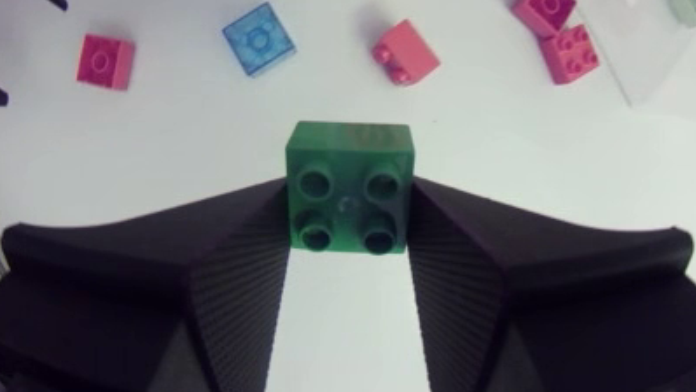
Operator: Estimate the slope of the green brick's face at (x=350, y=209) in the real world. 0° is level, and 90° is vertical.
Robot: 18 degrees
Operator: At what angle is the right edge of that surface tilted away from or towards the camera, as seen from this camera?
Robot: Towards by 5 degrees
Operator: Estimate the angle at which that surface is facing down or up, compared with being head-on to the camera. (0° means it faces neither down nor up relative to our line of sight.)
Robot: Down by 31 degrees
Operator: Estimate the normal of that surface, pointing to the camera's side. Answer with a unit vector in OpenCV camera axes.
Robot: [-0.09, 0.48, -0.87]
